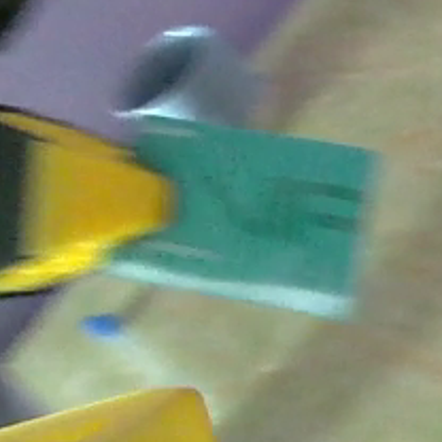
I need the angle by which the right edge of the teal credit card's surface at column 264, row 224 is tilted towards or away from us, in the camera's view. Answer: Towards by 27 deg
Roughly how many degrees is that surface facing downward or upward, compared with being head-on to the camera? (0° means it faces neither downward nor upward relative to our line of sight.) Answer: Up by 4 deg
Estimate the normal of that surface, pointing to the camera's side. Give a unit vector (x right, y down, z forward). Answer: x=-0.49, y=-0.07, z=-0.87
